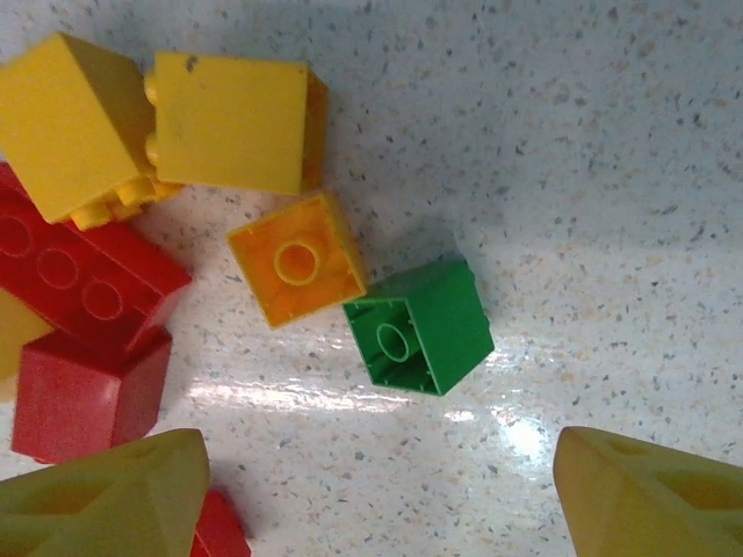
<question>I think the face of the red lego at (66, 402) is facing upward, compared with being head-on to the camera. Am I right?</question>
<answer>Nope</answer>
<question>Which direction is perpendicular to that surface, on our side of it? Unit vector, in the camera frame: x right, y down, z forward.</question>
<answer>[-0.06, 0.23, -0.97]</answer>
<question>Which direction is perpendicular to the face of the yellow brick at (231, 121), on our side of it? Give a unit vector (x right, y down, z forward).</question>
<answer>[-0.09, 0.27, -0.96]</answer>
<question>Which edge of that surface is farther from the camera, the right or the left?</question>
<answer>The left edge</answer>
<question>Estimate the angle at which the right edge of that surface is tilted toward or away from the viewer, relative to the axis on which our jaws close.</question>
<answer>5 degrees toward the viewer</answer>
